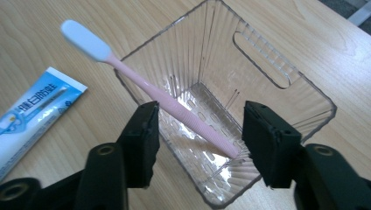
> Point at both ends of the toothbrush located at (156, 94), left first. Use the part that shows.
(63, 22) and (236, 155)
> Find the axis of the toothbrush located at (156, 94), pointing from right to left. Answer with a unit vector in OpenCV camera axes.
[-0.67, -0.54, -0.51]
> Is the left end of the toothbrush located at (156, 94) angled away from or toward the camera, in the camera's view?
Toward
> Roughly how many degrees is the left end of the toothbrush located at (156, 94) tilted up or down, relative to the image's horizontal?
37 deg up
